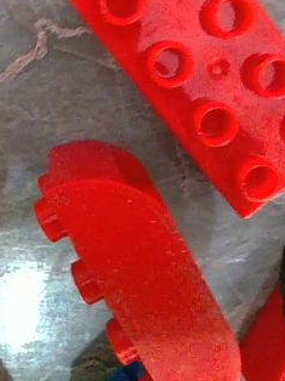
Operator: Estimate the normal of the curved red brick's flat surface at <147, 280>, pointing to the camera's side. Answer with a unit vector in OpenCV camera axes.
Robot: (0.11, 0.33, -0.94)
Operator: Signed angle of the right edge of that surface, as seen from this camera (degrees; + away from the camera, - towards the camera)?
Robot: 7
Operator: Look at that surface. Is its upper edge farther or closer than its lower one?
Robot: Closer
